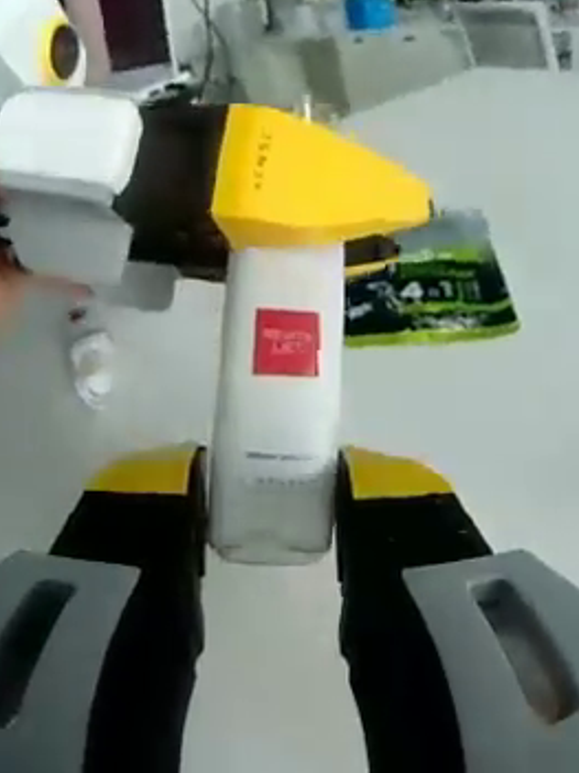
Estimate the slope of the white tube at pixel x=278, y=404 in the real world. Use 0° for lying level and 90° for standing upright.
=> 46°
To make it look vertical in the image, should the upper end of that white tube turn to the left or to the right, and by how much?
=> turn it left by 4°
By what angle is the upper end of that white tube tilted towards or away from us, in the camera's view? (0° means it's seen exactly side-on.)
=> towards by 7°
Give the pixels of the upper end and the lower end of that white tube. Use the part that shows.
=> x=288, y=241 and x=267, y=564
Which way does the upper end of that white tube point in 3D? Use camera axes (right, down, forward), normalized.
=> (0.06, -1.00, -0.07)
